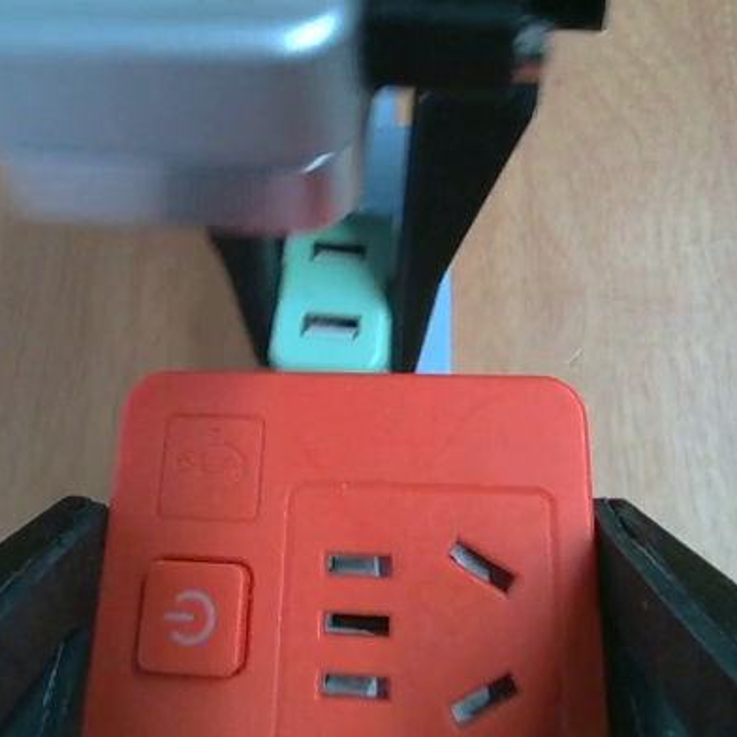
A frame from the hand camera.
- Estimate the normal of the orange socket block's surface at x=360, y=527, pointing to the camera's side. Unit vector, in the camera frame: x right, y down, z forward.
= (-0.07, -0.24, -0.97)
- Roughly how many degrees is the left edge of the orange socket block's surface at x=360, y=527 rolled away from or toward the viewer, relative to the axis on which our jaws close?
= 6° away
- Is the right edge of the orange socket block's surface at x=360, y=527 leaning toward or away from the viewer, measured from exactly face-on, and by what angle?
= 5° toward
